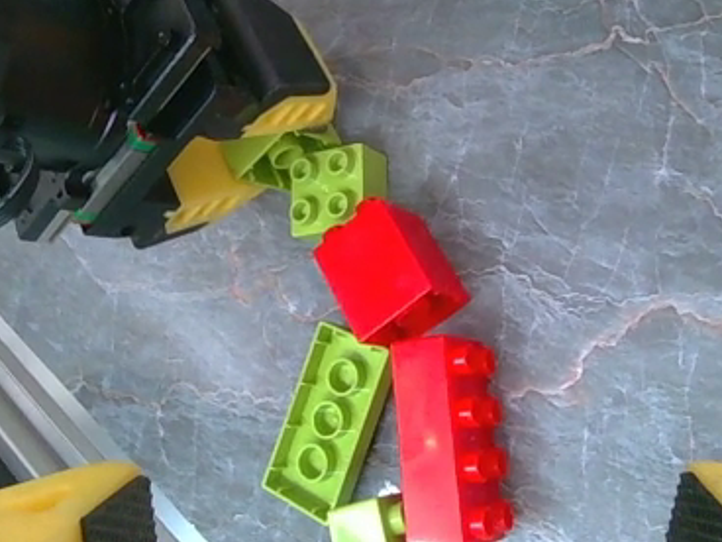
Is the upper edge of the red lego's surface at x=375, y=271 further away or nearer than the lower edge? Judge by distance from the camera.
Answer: Further away
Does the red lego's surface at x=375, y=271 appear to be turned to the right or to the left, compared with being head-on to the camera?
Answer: To the left
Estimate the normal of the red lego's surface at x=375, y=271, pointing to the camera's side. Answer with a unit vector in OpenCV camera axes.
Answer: (-0.52, -0.16, -0.84)
